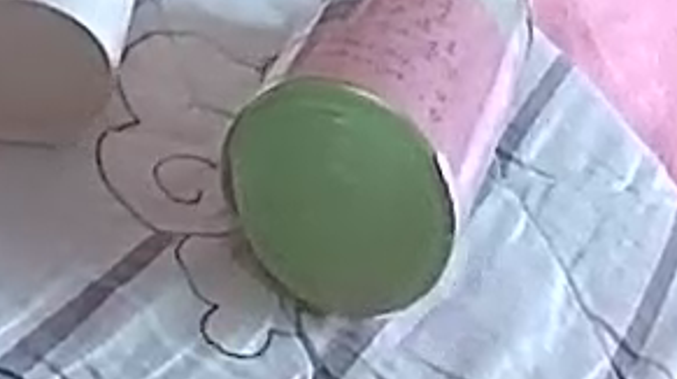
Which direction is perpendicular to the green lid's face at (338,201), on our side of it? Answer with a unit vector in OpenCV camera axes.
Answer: (-0.22, 0.45, -0.87)
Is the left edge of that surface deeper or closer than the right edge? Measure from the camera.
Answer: deeper
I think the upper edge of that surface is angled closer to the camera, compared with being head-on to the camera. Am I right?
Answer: yes
